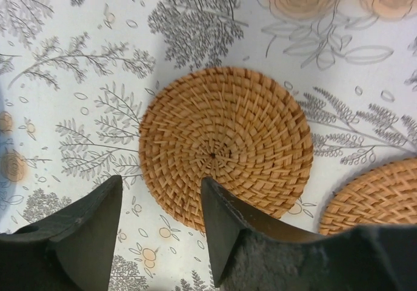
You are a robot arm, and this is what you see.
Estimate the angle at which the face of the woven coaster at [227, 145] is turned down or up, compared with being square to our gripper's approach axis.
39 degrees up
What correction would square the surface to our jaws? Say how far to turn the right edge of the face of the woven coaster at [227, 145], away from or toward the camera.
turn it 19 degrees away from the camera
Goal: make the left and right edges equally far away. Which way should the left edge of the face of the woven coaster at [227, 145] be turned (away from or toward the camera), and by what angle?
turn it 5 degrees toward the camera
